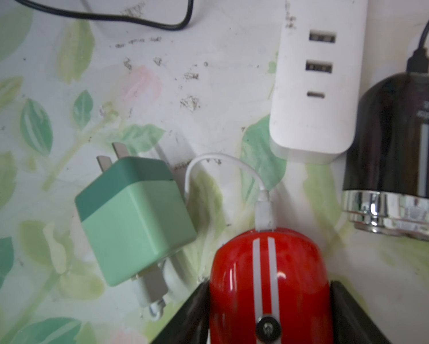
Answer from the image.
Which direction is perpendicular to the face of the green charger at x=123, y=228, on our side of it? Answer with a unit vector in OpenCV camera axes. x=-0.46, y=-0.07, z=-0.88
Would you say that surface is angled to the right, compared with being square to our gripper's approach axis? no
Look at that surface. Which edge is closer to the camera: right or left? the right edge
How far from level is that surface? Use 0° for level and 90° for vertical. 9°
